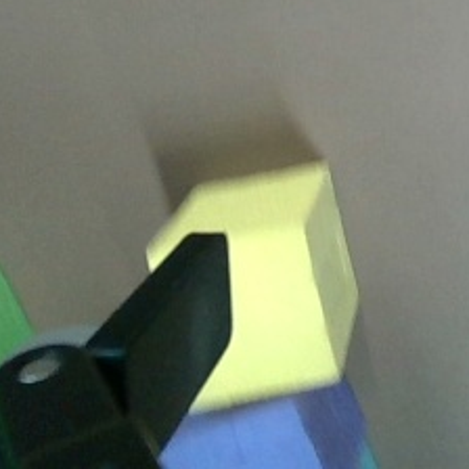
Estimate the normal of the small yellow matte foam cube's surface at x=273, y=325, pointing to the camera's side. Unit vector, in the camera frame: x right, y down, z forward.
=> [-0.21, 0.28, -0.94]
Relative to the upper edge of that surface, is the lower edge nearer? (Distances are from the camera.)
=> no
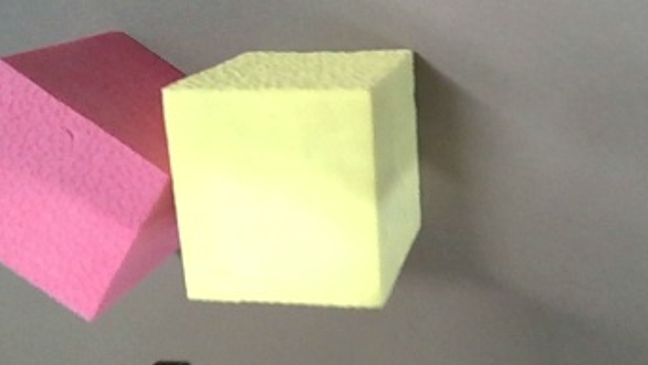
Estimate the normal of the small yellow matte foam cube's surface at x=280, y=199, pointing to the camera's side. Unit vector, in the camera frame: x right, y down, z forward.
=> [-0.28, 0.31, -0.91]
